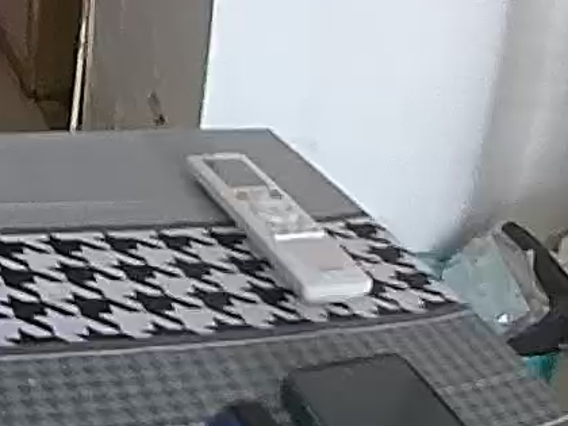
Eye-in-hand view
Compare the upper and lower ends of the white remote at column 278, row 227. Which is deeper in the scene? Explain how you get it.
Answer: Ends: upper column 198, row 147; lower column 355, row 308
Axis, lower to upper (right, down, forward): [-0.48, -0.45, 0.76]
Result: upper
